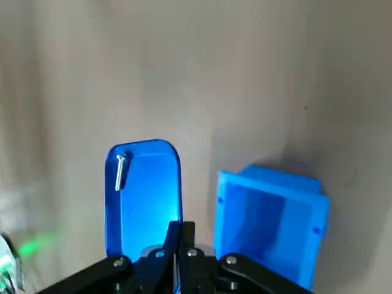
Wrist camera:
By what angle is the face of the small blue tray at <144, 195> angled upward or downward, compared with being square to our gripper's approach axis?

8° up

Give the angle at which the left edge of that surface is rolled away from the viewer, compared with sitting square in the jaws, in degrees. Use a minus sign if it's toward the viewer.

13

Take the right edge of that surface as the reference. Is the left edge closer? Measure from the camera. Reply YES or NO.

NO

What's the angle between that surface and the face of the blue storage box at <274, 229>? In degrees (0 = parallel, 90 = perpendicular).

24°

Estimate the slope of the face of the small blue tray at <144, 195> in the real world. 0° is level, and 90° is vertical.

23°

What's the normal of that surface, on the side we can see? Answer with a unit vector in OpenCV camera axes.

x=-0.23, y=-0.03, z=-0.97

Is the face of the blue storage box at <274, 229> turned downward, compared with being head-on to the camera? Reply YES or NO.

YES

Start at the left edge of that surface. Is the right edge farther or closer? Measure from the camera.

Closer

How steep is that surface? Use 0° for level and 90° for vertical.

1°

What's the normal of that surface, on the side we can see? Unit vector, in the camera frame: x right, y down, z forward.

x=-0.53, y=0.20, z=-0.82

